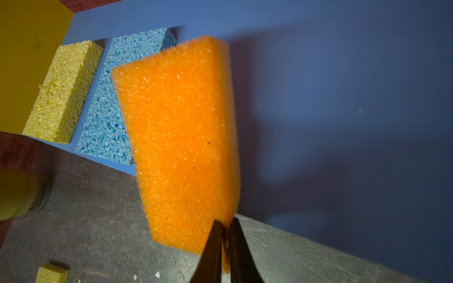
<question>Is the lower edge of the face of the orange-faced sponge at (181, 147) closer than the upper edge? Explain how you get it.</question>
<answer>Normal (right, down, forward): x=-0.35, y=0.16, z=-0.92
Result: no</answer>
